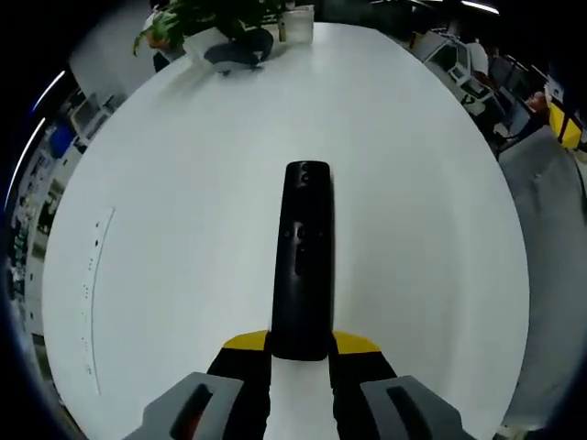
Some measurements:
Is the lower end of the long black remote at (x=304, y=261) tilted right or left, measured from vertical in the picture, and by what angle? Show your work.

Ends: lower (x=298, y=360); upper (x=309, y=161)
Result: Left by 3 degrees

